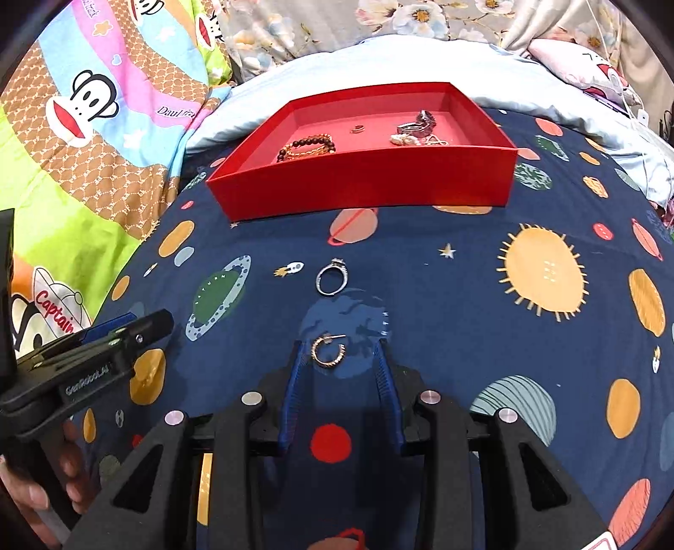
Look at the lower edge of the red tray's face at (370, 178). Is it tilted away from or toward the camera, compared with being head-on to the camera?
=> away
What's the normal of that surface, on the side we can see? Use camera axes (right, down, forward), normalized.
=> [-0.15, 0.82, -0.56]
